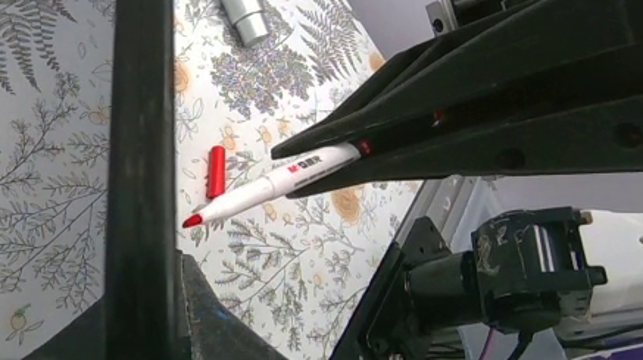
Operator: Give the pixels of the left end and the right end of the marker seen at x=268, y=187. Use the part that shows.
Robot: x=182, y=225 and x=358, y=146
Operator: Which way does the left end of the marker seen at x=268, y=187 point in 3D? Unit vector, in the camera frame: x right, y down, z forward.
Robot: x=-0.70, y=0.33, z=-0.63
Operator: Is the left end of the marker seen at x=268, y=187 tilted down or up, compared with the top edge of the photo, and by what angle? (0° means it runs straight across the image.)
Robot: 24 degrees down
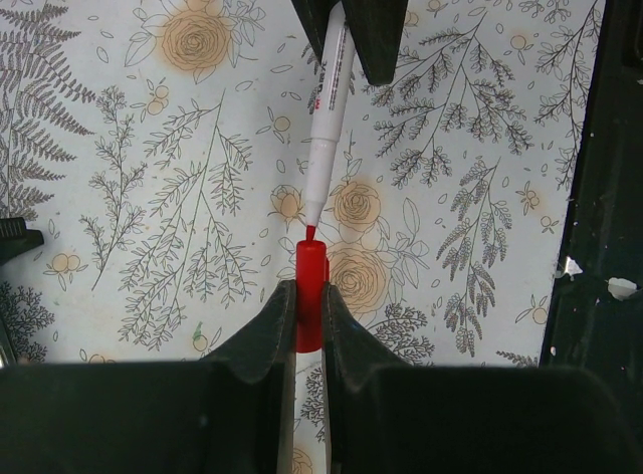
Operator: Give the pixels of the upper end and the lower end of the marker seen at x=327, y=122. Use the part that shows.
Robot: x=346, y=2 and x=311, y=225
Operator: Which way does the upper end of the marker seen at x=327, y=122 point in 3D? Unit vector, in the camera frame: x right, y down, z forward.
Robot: x=0.16, y=-0.97, z=-0.19
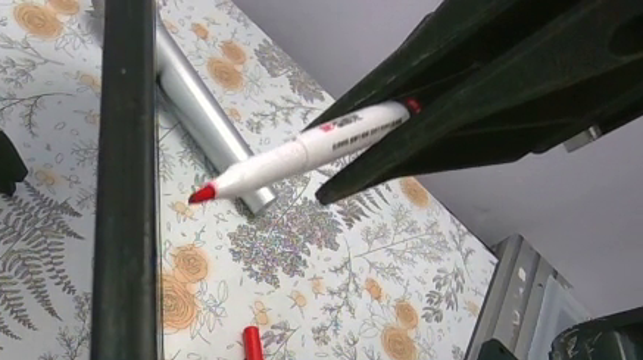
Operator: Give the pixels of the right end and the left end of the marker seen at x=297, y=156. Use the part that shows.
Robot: x=419, y=104 and x=189, y=202
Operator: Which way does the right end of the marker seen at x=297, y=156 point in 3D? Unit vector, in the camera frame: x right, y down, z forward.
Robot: x=0.65, y=-0.28, z=0.70
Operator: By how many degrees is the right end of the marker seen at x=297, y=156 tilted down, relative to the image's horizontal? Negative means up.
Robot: -23
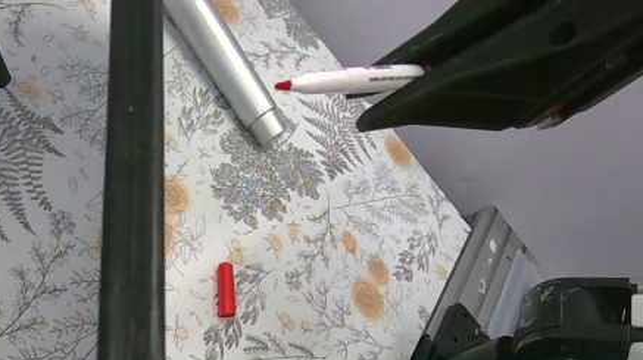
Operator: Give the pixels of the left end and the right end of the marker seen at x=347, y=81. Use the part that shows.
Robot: x=275, y=86 and x=424, y=76
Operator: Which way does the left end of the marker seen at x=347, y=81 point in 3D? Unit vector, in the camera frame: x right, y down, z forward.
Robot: x=-0.75, y=0.09, z=-0.65
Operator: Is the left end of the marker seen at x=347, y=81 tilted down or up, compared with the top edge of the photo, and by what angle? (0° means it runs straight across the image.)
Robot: 4 degrees down
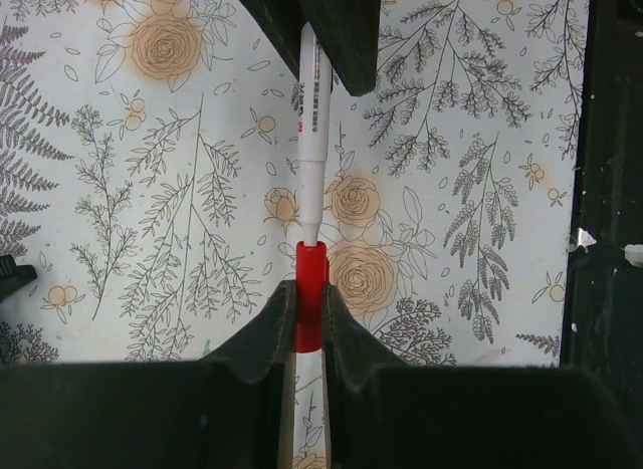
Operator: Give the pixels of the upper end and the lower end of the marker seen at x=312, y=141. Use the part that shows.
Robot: x=316, y=23 and x=309, y=246
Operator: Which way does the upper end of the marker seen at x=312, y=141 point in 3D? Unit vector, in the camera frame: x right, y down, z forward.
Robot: x=0.03, y=-0.97, z=-0.23
